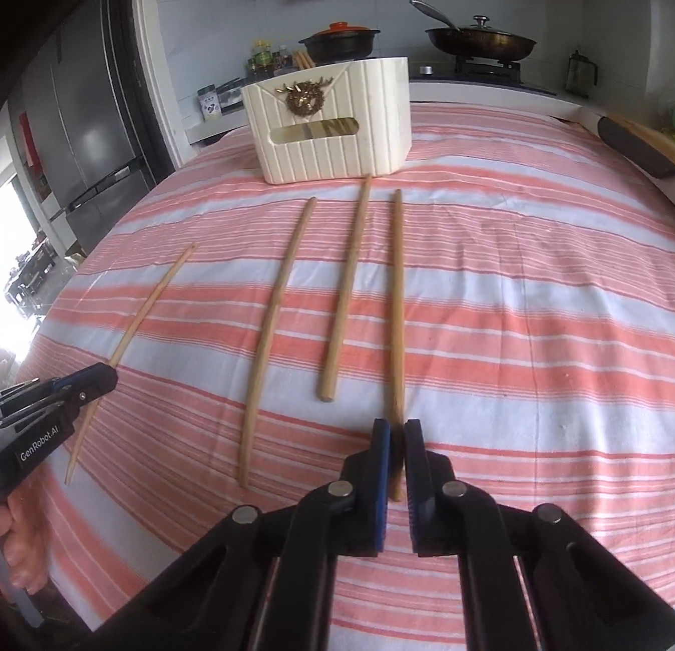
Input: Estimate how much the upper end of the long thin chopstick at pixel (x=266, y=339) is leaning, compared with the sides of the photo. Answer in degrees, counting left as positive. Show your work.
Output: Ends: upper (x=311, y=195); lower (x=240, y=487)
Result: -14
